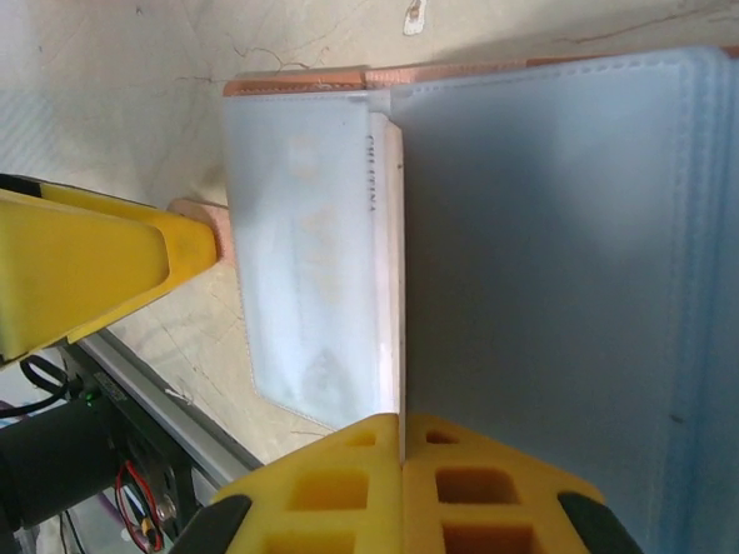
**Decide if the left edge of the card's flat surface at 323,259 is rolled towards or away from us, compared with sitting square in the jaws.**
away

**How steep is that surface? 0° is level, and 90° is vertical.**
4 degrees

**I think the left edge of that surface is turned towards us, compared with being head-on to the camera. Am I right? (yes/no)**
no

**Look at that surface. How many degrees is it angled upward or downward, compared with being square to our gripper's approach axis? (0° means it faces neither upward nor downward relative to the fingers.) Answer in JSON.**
{"direction": "up", "degrees": 9}

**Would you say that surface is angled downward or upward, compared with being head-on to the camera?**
down

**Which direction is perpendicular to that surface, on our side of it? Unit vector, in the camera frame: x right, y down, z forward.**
(-0.66, 0.27, -0.70)

